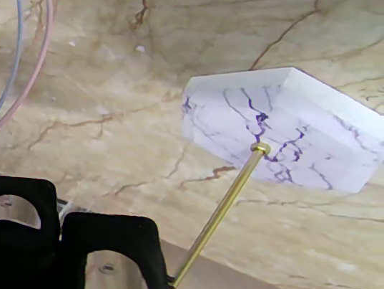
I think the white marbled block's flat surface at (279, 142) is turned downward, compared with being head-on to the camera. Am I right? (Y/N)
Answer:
Y
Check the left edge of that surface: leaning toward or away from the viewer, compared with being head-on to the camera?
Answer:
Away.
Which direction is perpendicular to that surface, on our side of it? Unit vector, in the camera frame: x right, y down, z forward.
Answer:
(-0.42, 0.78, -0.46)
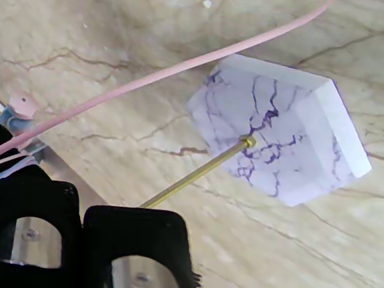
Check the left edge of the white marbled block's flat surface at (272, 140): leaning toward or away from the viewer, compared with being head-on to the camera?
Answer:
Away.
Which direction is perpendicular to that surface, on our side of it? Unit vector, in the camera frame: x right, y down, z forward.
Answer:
(-0.68, 0.50, -0.54)
